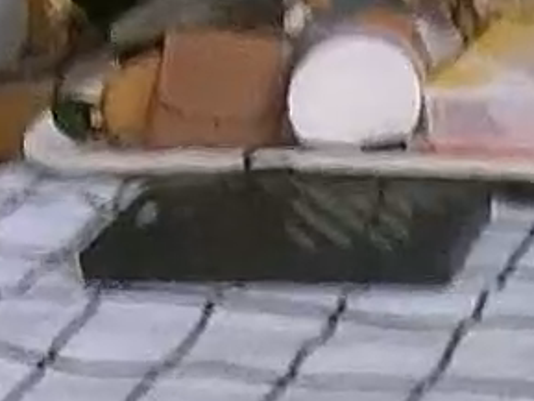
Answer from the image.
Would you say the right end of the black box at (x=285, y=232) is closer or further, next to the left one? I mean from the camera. Closer.
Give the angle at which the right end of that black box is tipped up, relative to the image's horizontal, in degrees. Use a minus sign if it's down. 0
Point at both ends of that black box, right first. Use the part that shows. (x=492, y=235) and (x=78, y=236)
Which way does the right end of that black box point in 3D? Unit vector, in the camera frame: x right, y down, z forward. [0.93, 0.02, -0.37]
